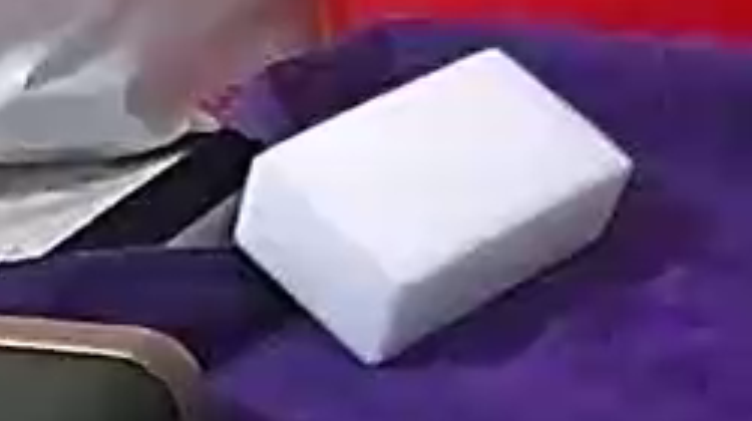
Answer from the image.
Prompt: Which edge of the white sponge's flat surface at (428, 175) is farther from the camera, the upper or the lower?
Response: The upper edge.

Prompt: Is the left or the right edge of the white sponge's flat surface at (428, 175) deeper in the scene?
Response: The right edge.

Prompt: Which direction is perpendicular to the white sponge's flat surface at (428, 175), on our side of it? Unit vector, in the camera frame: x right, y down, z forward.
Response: x=0.19, y=-0.69, z=-0.70

